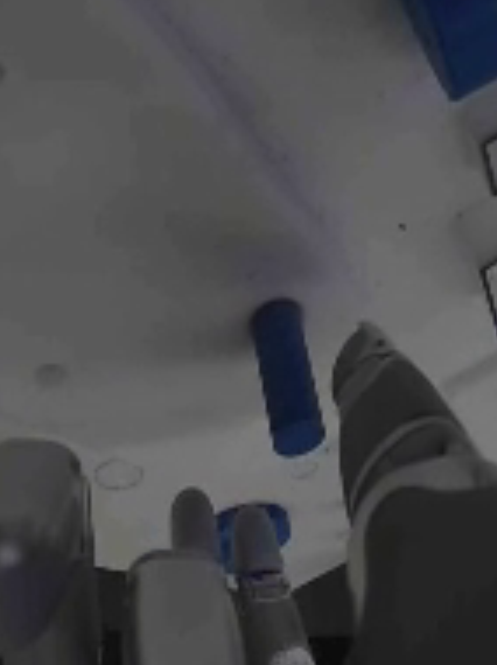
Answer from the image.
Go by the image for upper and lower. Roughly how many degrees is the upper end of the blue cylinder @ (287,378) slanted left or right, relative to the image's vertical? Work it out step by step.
Ends: upper (270,301); lower (304,453)
Result: left by 12°
